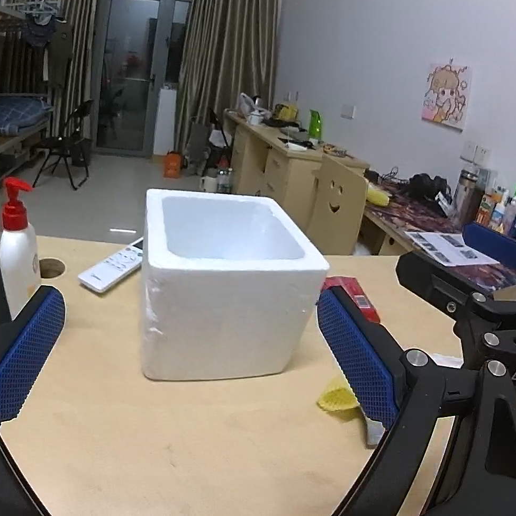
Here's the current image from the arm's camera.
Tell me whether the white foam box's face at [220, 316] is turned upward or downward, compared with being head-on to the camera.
down
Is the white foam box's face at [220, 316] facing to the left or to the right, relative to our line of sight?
right
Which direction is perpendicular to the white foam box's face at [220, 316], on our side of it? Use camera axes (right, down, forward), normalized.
x=0.30, y=0.54, z=-0.79
